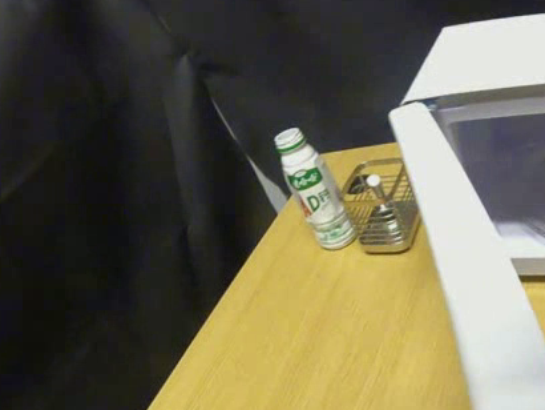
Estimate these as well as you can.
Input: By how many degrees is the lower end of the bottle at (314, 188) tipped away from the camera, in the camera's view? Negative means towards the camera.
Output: 23
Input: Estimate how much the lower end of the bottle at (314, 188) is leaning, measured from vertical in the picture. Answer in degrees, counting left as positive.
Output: -26
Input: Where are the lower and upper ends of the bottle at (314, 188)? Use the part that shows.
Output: (342, 247) and (285, 130)
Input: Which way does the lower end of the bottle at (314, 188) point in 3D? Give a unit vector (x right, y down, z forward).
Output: x=0.40, y=0.83, z=0.38
